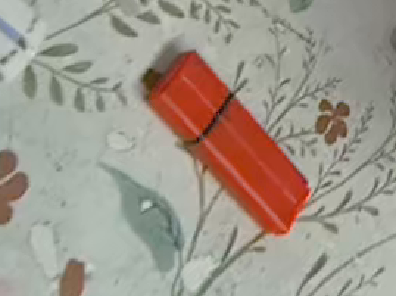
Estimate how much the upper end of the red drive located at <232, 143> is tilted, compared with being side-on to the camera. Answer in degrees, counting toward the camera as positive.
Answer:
19
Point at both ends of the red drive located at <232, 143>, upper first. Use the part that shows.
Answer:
<164, 66> and <299, 219>
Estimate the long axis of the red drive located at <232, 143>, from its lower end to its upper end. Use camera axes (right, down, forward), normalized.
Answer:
[-0.65, -0.70, -0.31]
